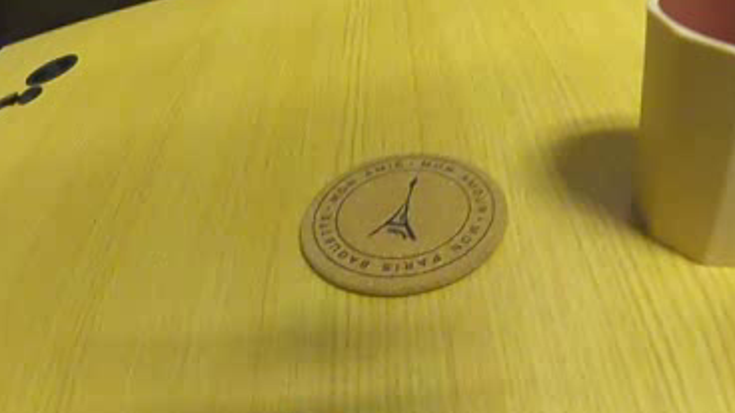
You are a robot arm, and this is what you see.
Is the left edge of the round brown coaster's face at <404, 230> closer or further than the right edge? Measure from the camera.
Further.
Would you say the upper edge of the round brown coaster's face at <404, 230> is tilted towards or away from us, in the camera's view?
Away from us.
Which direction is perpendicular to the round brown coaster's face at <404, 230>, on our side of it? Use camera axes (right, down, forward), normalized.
(-0.19, -0.71, -0.67)
